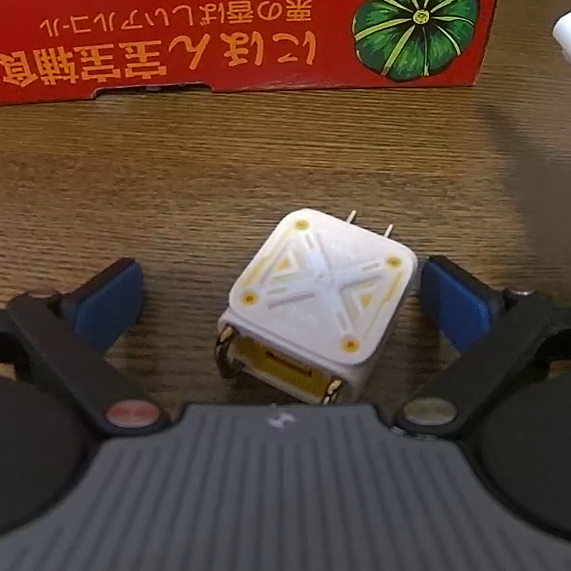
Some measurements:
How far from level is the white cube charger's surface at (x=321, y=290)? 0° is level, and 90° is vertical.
4 deg.
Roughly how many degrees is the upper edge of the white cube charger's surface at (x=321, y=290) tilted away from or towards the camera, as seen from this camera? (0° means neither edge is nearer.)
Away by 29 deg.
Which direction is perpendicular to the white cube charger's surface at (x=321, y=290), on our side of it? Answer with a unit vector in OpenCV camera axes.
(-0.03, -0.49, -0.87)
